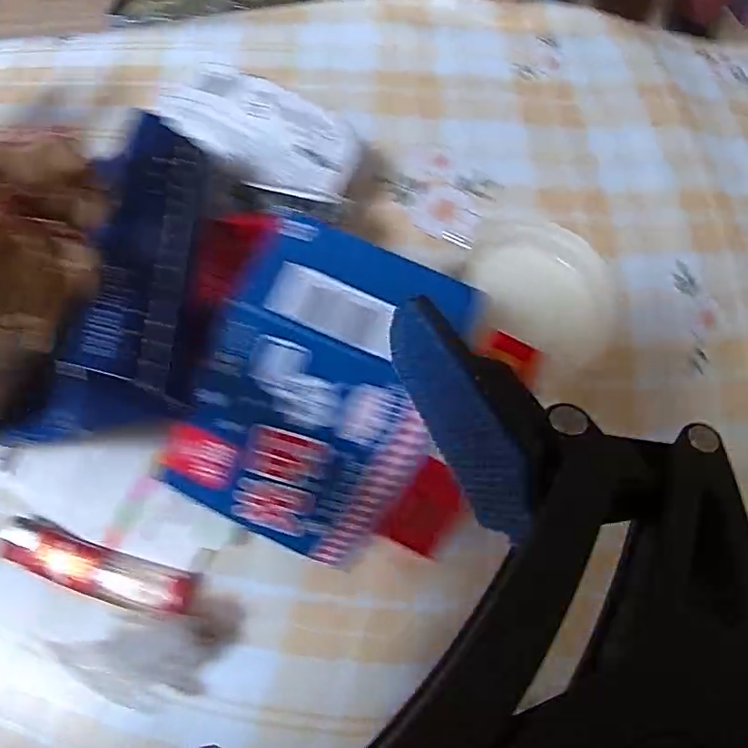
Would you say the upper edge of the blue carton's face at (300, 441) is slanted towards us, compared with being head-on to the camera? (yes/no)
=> Yes
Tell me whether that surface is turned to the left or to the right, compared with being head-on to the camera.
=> Left
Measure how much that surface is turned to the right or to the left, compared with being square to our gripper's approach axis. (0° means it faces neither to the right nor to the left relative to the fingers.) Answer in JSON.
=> {"direction": "left", "degrees": 28}
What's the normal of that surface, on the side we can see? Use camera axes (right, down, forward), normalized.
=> x=-0.10, y=0.37, z=-0.92
